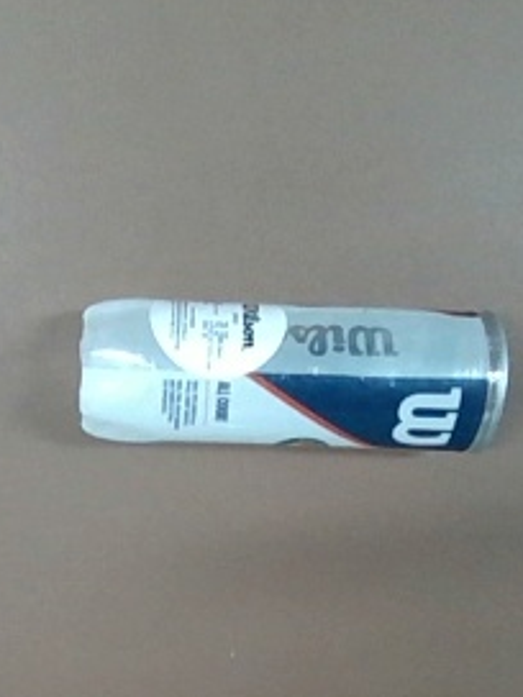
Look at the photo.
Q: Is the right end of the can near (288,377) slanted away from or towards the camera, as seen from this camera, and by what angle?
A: 9° away
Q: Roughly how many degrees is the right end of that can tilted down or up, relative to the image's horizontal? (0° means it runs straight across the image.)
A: 1° down
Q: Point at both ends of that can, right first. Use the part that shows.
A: (508,380) and (80,374)
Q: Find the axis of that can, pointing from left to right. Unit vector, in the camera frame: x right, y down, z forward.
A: [0.99, 0.02, 0.12]
